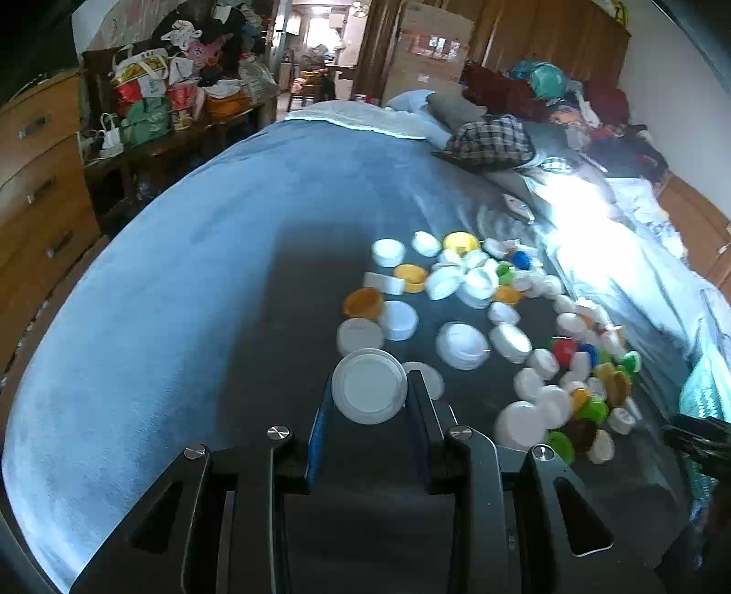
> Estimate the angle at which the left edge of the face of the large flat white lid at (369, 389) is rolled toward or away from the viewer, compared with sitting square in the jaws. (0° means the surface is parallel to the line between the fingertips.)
0°.
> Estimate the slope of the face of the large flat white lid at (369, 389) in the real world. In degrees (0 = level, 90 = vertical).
15°.
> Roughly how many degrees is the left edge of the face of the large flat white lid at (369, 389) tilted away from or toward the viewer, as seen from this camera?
1° toward.
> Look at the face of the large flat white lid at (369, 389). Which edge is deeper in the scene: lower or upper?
Upper.
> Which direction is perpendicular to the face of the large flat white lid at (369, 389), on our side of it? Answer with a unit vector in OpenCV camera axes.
(0.01, -0.57, -0.82)
